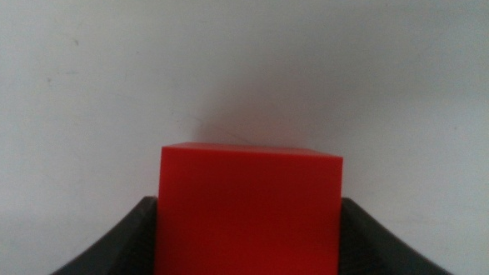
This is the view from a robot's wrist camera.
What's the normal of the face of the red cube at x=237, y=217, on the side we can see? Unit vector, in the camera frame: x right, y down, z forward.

(0.00, 0.01, -1.00)

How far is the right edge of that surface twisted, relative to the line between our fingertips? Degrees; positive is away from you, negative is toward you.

-3

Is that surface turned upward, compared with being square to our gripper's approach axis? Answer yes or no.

Yes.

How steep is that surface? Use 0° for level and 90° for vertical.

4 degrees.

